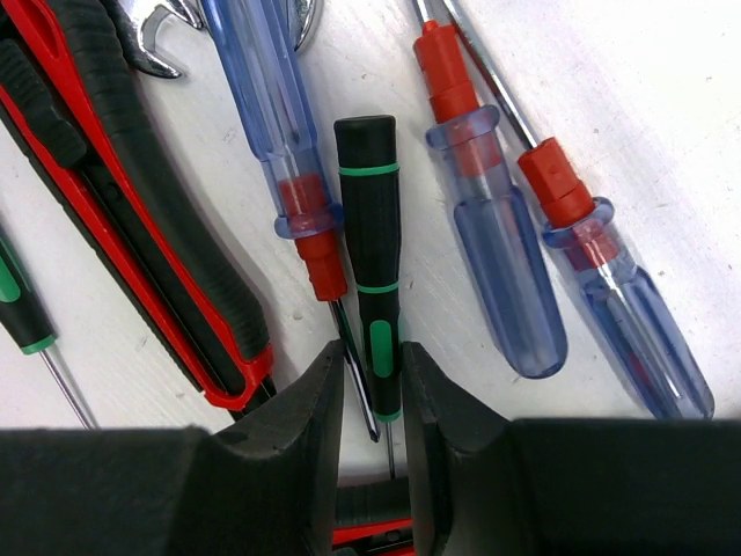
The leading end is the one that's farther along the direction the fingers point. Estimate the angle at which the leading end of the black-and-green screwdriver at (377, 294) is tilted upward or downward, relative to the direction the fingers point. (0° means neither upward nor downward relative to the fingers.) up by 64°
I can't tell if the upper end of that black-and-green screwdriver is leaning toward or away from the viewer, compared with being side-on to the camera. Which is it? toward
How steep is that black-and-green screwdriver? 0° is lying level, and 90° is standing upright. 5°
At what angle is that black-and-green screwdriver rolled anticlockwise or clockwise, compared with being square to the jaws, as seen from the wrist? anticlockwise by 4°
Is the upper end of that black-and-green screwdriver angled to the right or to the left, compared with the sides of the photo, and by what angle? left by 5°
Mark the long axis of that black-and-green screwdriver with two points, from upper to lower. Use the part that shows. (363, 116) and (392, 476)
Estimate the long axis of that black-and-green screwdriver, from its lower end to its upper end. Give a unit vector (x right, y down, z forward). (-0.08, -0.92, -0.38)
